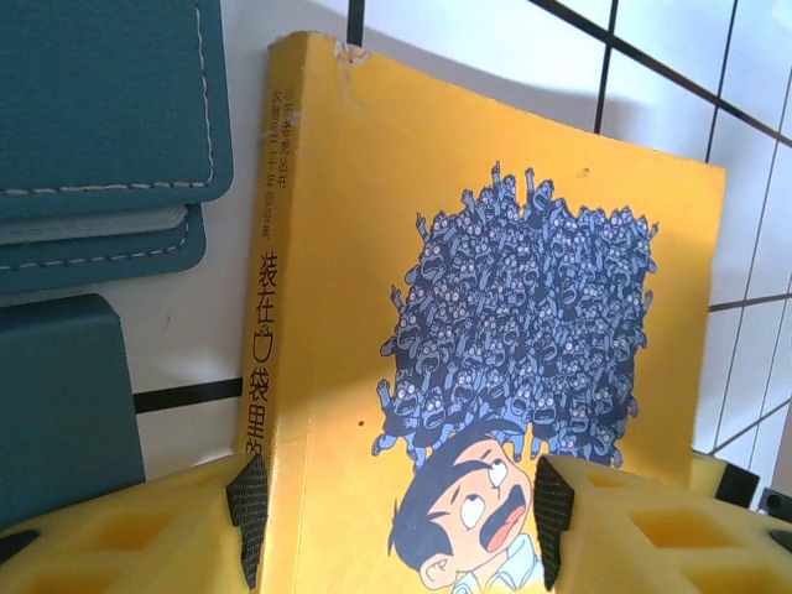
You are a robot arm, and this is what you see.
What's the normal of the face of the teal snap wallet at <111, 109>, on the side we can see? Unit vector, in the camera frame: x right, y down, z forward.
[0.63, 0.25, -0.73]

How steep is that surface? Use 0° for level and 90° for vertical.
4°.

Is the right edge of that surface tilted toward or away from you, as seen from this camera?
Away.

